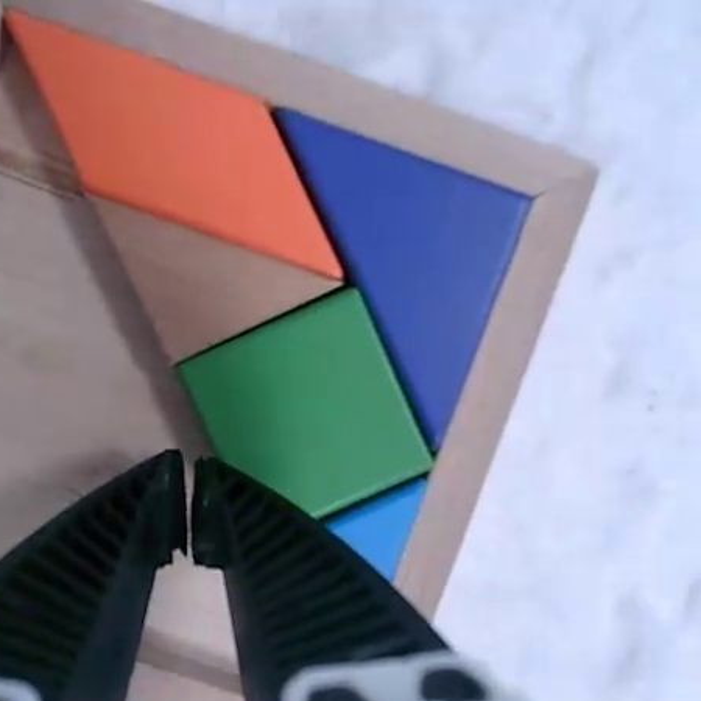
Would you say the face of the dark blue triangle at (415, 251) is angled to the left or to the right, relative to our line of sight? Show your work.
Normal (right, down, forward): [0.21, 0.01, -0.98]
Result: to the right
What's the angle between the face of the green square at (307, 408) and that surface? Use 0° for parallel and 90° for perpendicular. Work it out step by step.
Normal (right, down, forward): [0.17, 0.02, -0.99]
Other normal: [0.21, 0.01, -0.98]
Result: 3°
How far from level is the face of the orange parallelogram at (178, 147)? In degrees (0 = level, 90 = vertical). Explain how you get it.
Normal (right, down, forward): [0.18, 0.02, -0.98]
Up: [0.23, 0.03, -0.97]
Result: 3°
